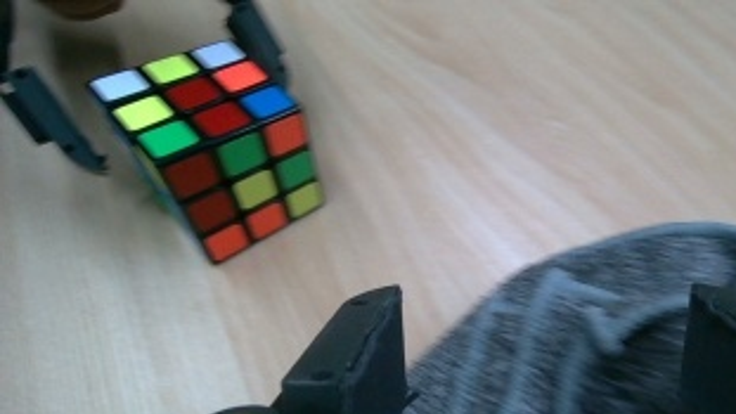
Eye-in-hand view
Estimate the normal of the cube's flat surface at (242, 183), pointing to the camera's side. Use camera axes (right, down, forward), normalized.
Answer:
(0.55, 0.57, -0.60)
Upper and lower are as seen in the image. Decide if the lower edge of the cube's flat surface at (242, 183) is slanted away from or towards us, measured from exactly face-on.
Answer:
away from us
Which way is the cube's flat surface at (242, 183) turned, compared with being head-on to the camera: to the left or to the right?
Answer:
to the right
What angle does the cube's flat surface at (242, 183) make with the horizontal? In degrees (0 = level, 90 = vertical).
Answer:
89 degrees
